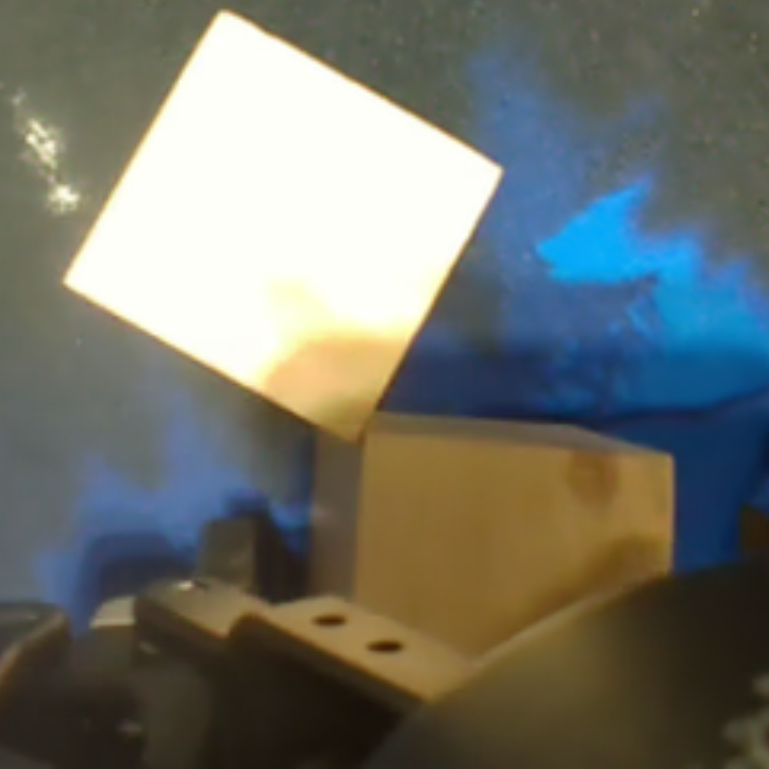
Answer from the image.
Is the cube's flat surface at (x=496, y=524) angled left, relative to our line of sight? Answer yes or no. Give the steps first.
Normal (right, down, forward): x=0.16, y=0.10, z=-0.98
Result: No
